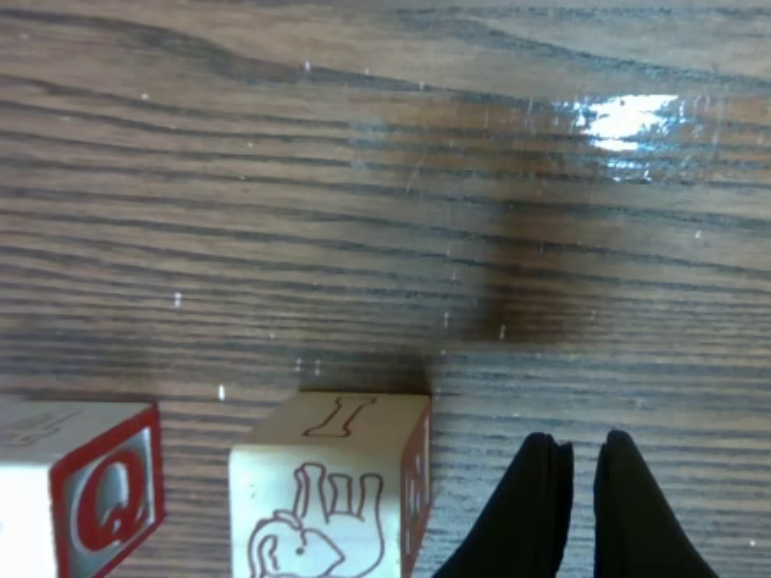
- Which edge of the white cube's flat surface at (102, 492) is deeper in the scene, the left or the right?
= The right edge
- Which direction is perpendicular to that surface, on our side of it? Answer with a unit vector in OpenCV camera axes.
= (0.96, 0.02, -0.26)
